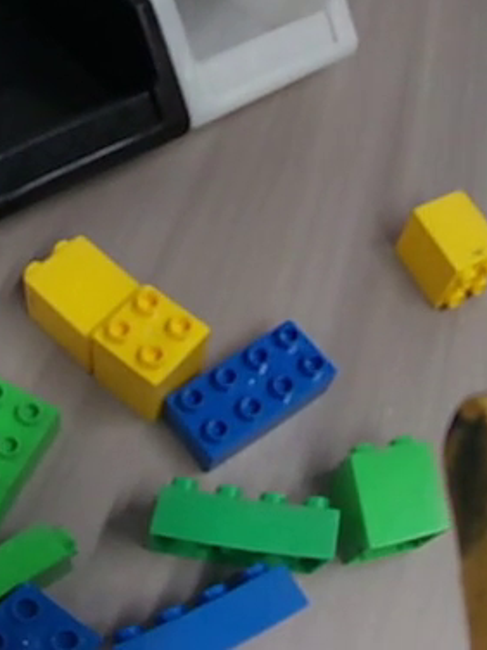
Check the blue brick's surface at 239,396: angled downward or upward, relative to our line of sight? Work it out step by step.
Normal (right, down, forward): x=0.15, y=-0.47, z=-0.87
Result: Up.

